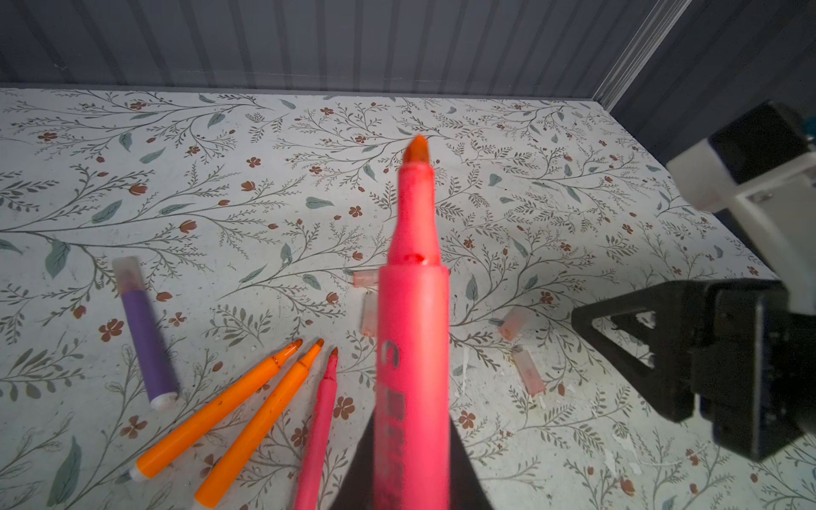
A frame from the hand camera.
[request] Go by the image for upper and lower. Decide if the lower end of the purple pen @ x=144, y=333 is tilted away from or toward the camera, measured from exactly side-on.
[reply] Toward
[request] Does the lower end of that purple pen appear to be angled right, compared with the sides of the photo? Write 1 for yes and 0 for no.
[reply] 1
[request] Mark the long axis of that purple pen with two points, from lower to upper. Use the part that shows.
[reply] x=166, y=408 and x=121, y=257
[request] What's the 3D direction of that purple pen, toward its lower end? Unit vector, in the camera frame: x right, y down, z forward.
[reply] x=0.61, y=0.70, z=-0.38
